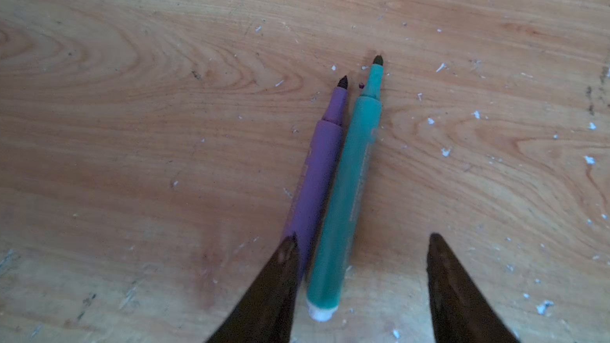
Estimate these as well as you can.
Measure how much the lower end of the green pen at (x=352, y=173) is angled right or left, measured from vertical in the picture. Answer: 13 deg left
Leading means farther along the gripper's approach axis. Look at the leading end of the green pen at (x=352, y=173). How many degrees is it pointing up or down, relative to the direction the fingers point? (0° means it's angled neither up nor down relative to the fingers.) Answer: 47 deg up
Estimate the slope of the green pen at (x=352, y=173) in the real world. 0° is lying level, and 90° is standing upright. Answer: 1 deg
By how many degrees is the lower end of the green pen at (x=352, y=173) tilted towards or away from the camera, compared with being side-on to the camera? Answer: 2 deg towards the camera
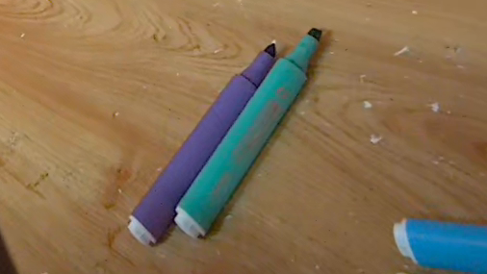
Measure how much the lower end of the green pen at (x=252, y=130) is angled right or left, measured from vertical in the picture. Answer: 34 deg left
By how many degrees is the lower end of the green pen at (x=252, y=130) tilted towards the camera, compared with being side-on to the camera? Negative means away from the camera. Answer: 17
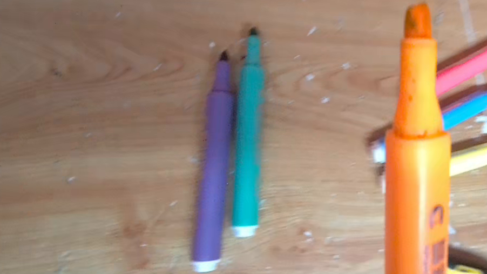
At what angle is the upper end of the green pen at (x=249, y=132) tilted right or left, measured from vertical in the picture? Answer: 3 deg right
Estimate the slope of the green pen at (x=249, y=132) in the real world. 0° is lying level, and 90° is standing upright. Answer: 2 deg
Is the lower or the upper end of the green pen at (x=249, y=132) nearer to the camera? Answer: the lower end
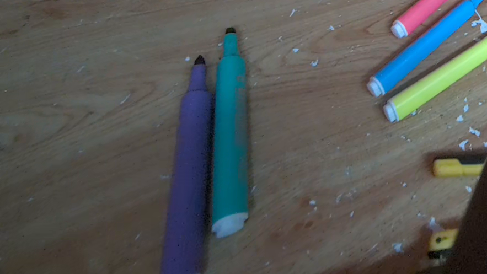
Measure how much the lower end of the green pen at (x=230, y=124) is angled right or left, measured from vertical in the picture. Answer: 1 deg left
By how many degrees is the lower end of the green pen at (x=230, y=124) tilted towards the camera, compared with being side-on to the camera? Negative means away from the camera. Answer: 27
